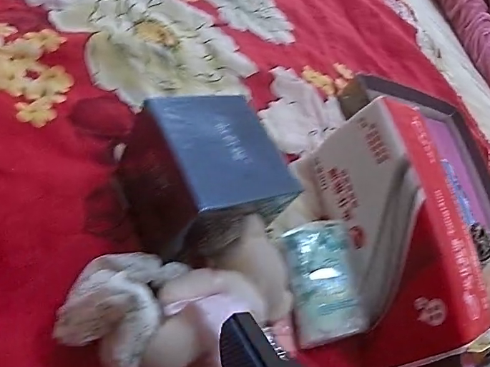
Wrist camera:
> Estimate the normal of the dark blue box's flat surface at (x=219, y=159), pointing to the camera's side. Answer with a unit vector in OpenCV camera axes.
x=0.48, y=-0.55, z=-0.69
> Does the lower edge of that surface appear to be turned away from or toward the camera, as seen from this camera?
Toward
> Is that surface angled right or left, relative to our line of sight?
Right
